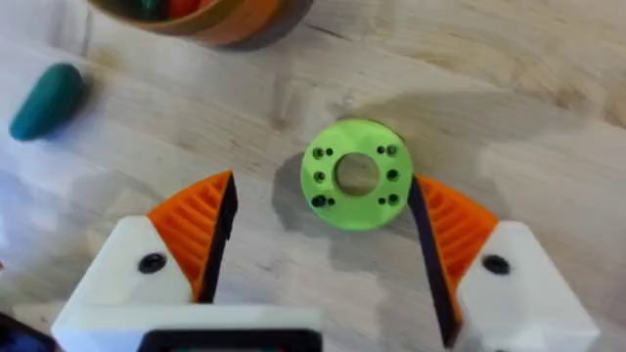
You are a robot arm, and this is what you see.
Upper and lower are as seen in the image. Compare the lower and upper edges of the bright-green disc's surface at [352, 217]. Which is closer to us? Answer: Upper.
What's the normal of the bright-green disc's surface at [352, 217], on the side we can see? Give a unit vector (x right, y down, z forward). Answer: x=-0.17, y=0.09, z=-0.98
